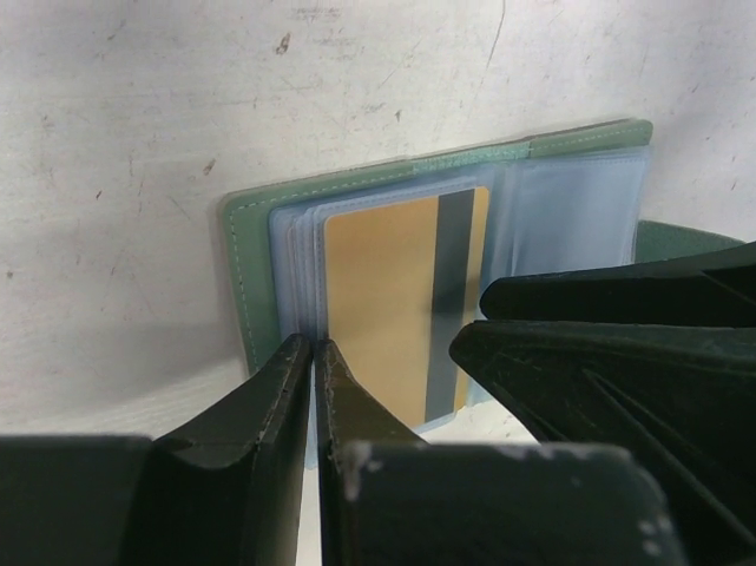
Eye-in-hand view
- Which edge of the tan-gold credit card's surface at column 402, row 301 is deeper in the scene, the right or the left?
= right
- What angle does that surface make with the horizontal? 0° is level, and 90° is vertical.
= 7°
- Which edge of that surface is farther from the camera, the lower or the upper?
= lower
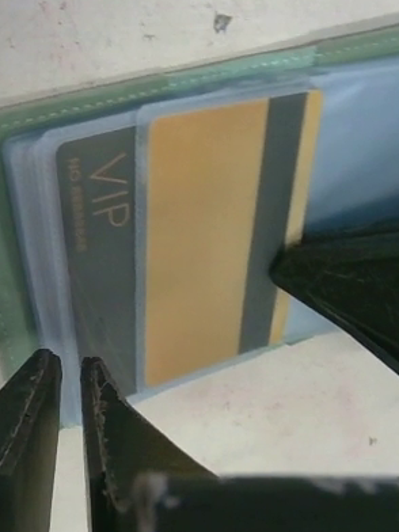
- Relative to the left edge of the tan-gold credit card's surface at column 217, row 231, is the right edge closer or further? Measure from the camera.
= further
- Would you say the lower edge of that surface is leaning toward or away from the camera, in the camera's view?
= away
